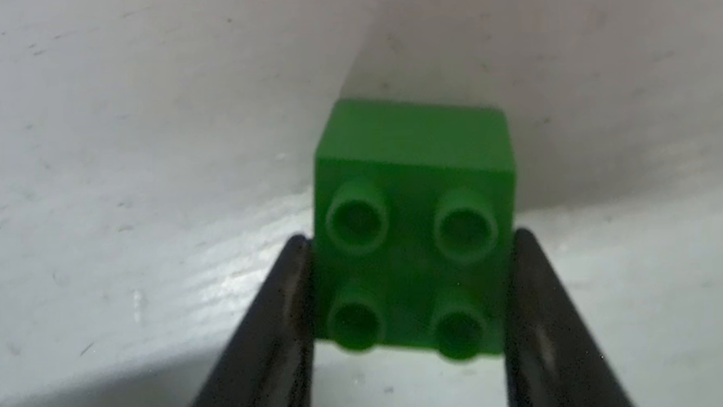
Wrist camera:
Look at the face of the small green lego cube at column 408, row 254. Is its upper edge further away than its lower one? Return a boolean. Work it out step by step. Normal (right, down, forward): x=-0.12, y=0.45, z=-0.89
Result: false
